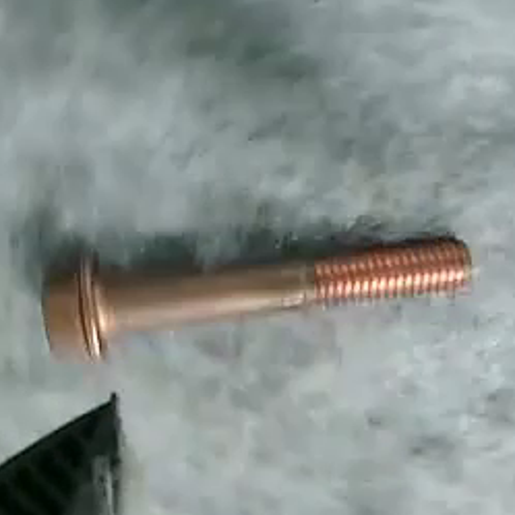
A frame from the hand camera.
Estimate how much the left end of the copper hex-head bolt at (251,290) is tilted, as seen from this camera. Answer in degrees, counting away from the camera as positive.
-2
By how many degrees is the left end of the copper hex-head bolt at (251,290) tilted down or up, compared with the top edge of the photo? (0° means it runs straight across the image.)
Down by 7 degrees
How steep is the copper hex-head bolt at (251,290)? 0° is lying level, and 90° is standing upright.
3 degrees
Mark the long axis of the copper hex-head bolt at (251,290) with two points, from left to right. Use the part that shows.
(44,316) and (470,264)
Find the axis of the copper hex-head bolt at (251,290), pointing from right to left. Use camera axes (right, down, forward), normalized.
[-0.99, 0.12, -0.05]
